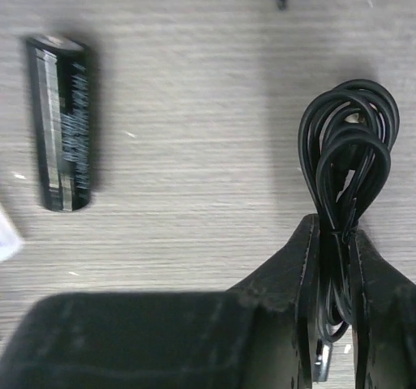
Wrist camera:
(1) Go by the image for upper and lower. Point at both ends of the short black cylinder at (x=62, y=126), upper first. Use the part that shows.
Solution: (x=55, y=35) and (x=68, y=211)
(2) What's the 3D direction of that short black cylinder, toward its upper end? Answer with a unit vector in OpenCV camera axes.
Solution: x=0.11, y=-0.85, z=-0.52
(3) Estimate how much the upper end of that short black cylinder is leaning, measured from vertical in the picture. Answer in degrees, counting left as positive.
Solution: 4
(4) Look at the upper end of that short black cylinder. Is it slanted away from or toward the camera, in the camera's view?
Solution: Toward.
